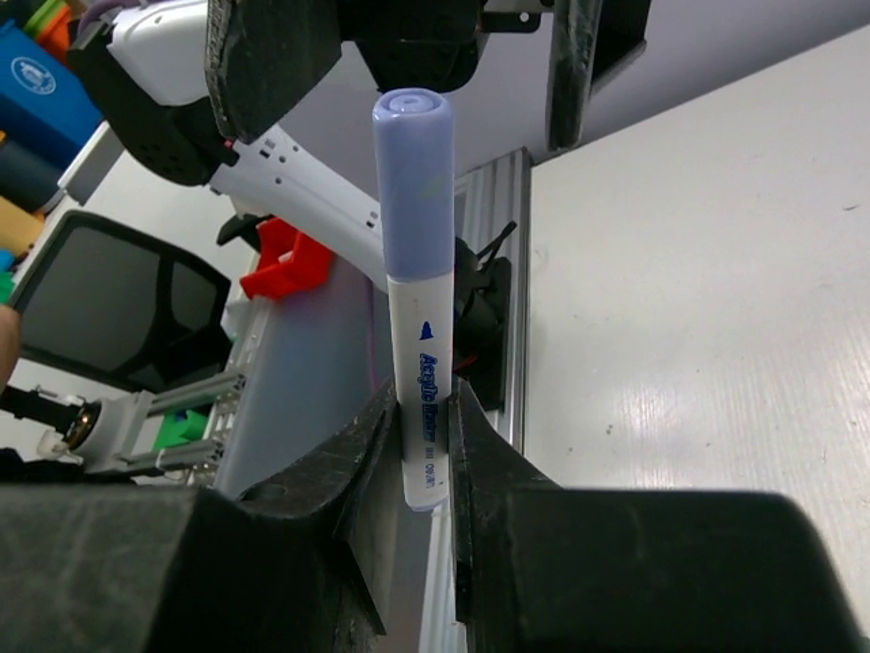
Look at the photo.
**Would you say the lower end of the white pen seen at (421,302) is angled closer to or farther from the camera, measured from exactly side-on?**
Farther from the camera.

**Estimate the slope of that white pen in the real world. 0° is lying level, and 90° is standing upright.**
54 degrees.

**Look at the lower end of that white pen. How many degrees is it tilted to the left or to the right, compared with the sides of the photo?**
To the right by 2 degrees.

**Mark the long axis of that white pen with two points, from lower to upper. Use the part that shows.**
(427,509) and (416,88)

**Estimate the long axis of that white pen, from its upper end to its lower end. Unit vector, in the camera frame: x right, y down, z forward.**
(0.01, 0.74, 0.67)

